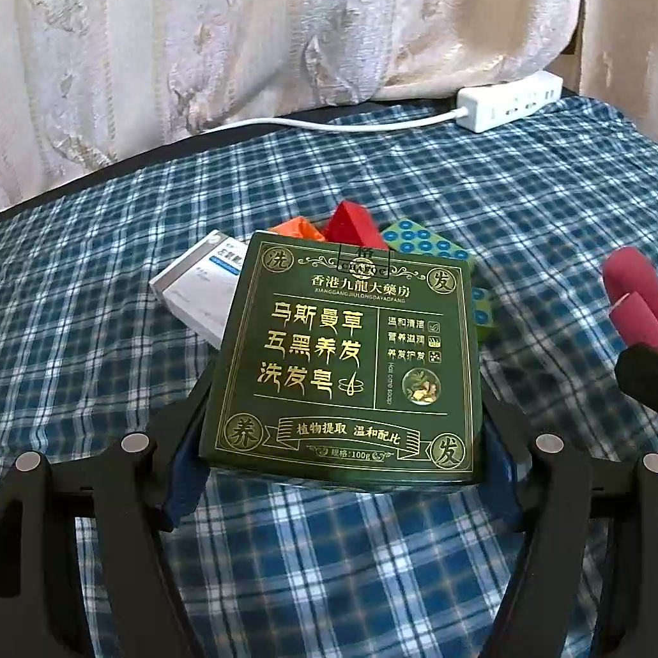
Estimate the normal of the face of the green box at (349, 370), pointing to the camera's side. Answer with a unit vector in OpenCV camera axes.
x=0.08, y=-0.43, z=-0.90

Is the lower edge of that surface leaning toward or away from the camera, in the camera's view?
Toward

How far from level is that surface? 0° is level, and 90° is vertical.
16 degrees

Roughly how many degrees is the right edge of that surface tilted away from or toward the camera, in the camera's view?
Away by 8 degrees

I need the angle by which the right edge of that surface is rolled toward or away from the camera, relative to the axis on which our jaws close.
Away by 5 degrees

